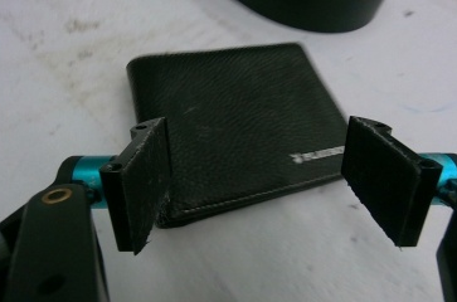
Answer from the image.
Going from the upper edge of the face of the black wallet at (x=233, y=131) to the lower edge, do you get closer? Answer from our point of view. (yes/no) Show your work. Normal (right, down, forward): x=0.13, y=-0.49, z=-0.86
Result: yes
